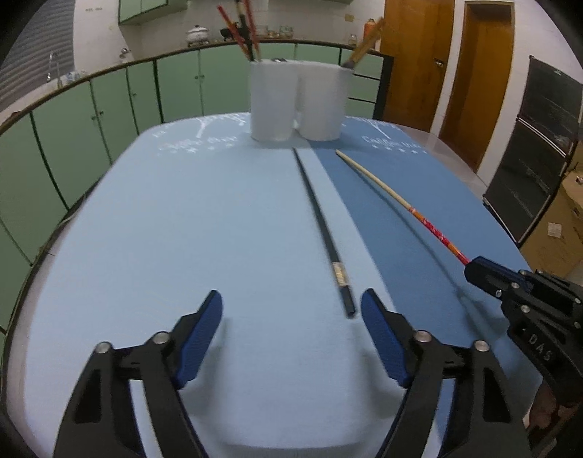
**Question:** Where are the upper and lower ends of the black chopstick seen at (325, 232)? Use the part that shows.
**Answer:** (293, 148) and (353, 316)

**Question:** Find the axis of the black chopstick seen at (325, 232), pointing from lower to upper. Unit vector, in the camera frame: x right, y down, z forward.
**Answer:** x=-0.15, y=-0.69, z=0.71

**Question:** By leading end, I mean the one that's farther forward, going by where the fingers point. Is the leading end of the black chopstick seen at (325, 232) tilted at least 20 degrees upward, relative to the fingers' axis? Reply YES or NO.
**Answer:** YES

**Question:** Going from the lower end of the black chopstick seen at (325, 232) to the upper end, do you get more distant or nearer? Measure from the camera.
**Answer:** More distant

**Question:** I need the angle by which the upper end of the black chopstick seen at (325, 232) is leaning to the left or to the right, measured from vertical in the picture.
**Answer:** 20 degrees to the left

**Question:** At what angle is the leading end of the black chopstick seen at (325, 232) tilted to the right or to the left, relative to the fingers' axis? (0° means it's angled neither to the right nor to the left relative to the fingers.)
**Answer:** 9 degrees to the left

